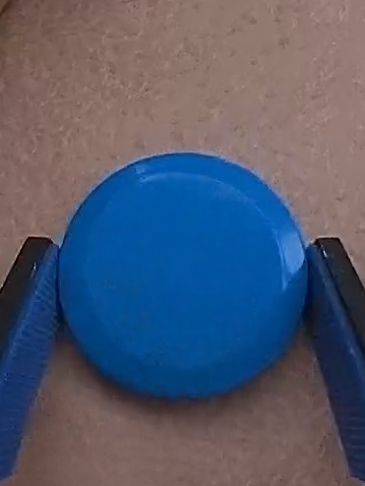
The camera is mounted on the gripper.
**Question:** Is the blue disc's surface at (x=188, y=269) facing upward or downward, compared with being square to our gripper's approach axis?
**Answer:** Up.

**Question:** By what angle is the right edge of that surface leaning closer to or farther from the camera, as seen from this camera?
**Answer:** Closer by 4°.

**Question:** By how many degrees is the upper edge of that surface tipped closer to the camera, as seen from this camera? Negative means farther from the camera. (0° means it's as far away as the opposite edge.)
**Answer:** -2

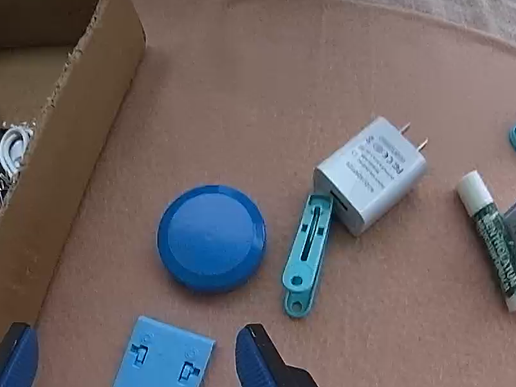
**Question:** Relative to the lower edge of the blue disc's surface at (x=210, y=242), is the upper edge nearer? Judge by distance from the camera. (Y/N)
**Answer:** N

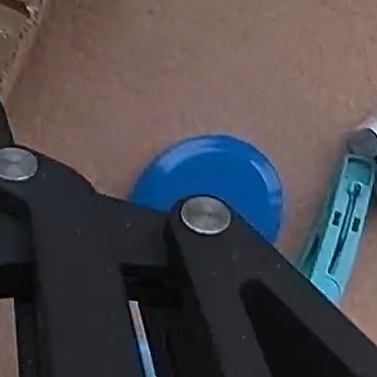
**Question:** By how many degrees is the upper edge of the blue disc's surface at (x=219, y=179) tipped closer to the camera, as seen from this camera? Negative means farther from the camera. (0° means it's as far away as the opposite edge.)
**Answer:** -1

